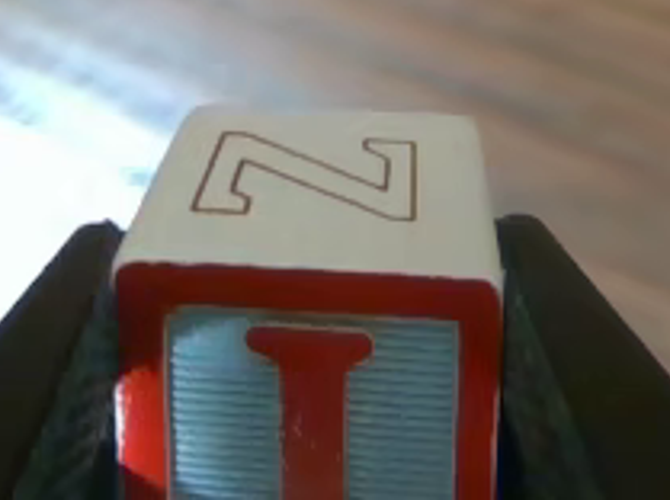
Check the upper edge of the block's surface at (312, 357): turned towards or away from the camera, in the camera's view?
towards
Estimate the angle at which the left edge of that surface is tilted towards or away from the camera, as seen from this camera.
away by 2°
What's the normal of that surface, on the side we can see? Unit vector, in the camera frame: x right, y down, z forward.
x=-0.01, y=0.46, z=-0.89
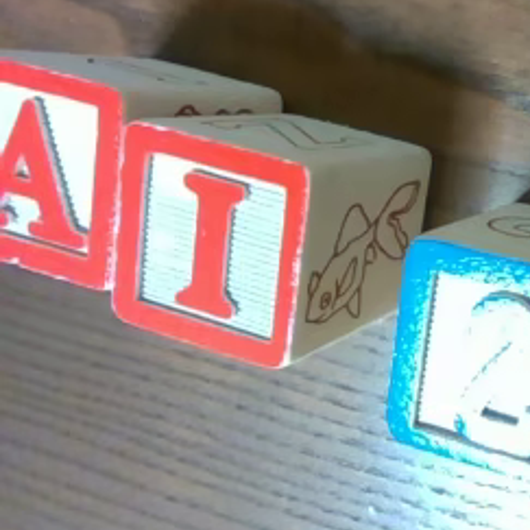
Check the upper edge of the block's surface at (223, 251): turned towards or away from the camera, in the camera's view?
towards
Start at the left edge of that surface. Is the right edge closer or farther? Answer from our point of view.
closer
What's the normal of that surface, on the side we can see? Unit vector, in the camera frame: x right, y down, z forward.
x=-0.66, y=0.20, z=-0.72
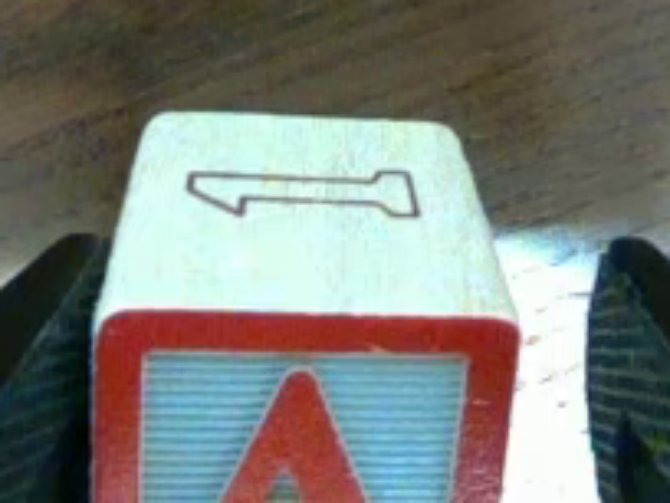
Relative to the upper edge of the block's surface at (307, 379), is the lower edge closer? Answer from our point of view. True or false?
false
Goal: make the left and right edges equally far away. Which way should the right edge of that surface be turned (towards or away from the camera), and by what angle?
turn it towards the camera by 3°
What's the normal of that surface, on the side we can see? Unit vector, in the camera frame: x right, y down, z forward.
x=0.06, y=0.47, z=-0.88
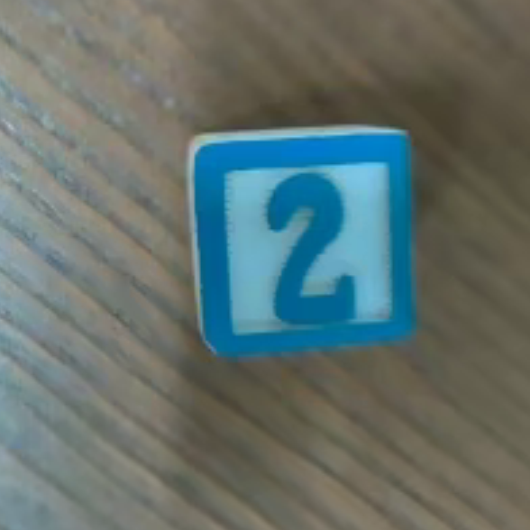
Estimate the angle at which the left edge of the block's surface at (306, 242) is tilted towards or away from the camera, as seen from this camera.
towards by 7°
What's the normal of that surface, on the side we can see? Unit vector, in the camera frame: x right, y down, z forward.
x=0.08, y=0.18, z=-0.98
